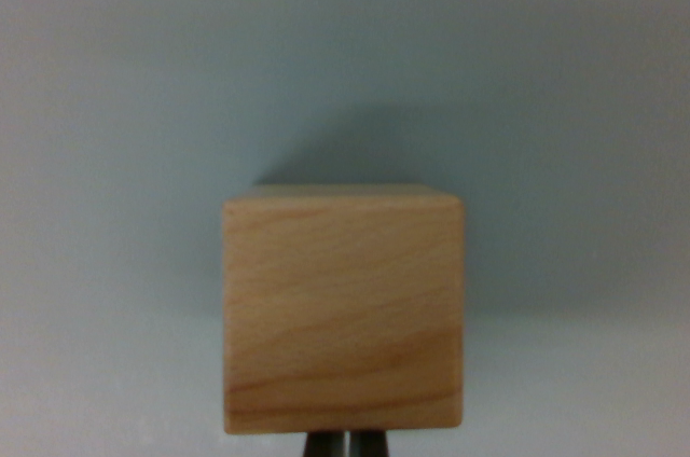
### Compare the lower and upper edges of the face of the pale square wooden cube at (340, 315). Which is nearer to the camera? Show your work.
Normal (right, down, forward): x=0.04, y=0.08, z=-1.00
Result: upper

